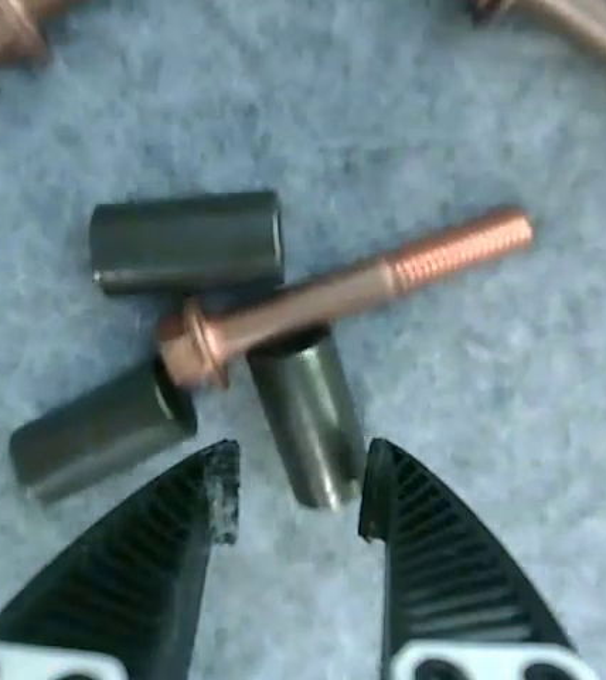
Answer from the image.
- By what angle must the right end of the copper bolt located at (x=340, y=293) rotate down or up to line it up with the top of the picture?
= turn it down by 21 degrees
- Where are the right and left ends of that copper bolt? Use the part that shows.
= (x=530, y=222) and (x=162, y=360)
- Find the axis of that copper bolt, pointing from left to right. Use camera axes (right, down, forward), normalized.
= (0.94, -0.35, 0.02)
